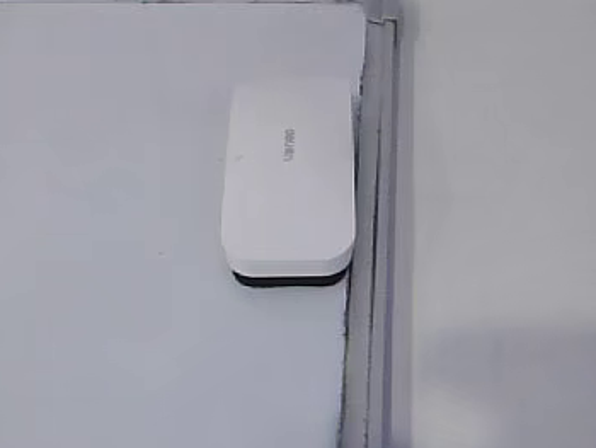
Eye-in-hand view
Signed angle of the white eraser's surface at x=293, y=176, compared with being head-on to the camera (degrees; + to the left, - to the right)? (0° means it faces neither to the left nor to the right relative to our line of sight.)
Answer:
0
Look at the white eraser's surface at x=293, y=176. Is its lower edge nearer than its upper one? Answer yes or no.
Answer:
yes
